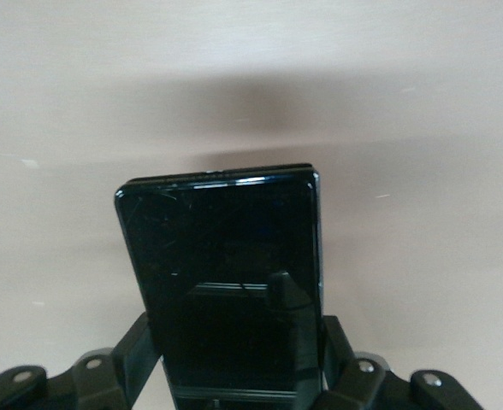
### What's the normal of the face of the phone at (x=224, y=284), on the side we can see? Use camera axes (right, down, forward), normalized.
(-0.06, 0.34, -0.94)

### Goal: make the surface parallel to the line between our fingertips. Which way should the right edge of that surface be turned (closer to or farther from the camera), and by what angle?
Turn it farther from the camera by 2°.

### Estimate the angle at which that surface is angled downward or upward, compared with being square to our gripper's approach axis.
Downward by 14°.

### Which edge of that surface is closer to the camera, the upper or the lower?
The upper edge.

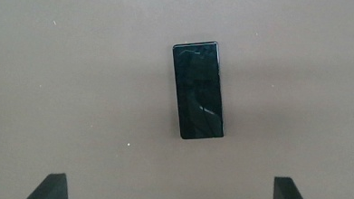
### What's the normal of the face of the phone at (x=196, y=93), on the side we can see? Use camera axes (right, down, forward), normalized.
(-0.11, 0.23, -0.97)

